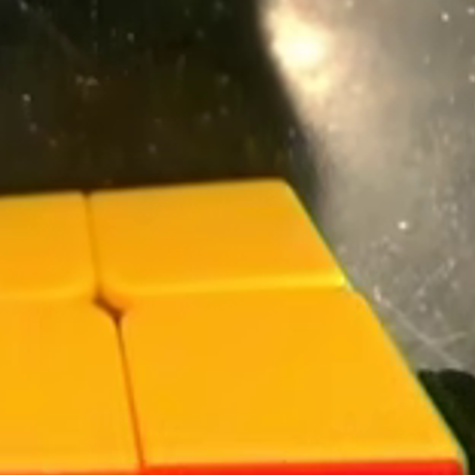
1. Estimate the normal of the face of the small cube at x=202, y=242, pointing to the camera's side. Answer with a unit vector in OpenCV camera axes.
[0.01, -0.89, -0.46]
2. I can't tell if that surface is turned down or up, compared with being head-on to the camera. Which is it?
Up
